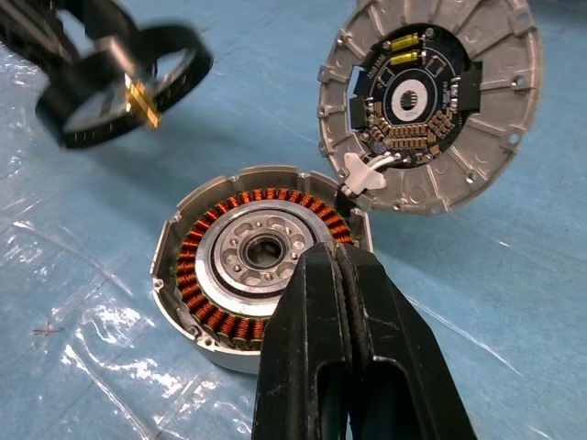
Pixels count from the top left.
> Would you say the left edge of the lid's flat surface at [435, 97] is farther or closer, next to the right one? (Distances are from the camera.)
Farther
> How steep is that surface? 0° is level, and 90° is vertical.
62 deg
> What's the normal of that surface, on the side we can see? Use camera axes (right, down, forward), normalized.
(-0.76, 0.13, -0.64)
